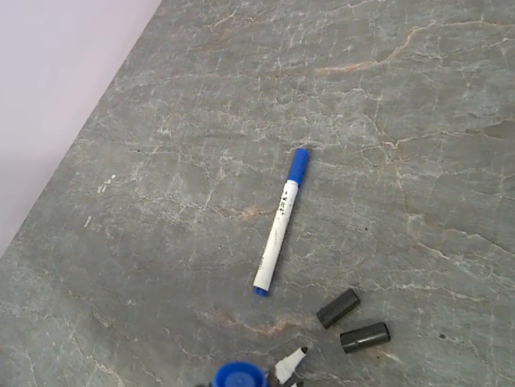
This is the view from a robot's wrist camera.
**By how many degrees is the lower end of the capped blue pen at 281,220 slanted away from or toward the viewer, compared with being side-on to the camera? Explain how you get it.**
Ends: lower 258,294; upper 304,148
Axis, upper to lower (right, down, forward): x=-0.33, y=0.90, z=-0.30
Result: 16 degrees toward

